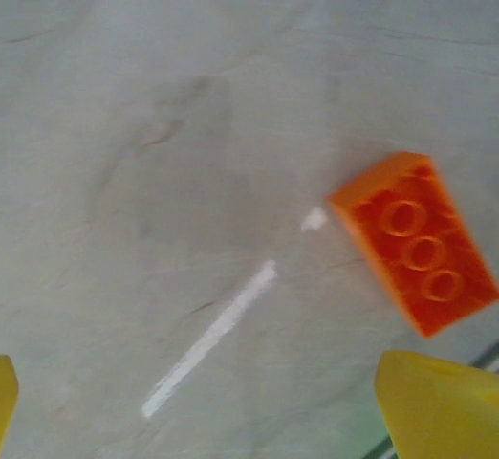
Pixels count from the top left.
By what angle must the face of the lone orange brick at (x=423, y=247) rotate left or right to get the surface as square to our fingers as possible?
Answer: 0 degrees
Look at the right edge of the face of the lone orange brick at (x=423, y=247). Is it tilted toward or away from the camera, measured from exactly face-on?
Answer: away from the camera
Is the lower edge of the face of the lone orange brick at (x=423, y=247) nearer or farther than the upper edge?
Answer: farther
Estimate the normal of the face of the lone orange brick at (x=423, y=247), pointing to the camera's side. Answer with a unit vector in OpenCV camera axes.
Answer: (0.14, 0.23, -0.96)
